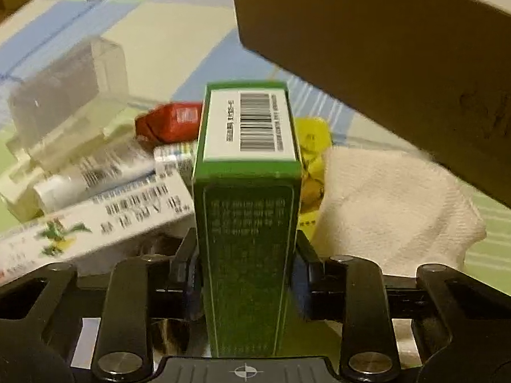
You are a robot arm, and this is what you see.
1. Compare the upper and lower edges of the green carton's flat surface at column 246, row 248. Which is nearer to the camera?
upper
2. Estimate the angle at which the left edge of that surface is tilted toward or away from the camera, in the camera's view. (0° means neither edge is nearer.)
2 degrees away
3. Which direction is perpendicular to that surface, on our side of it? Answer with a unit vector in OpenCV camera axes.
x=-0.01, y=0.54, z=-0.84
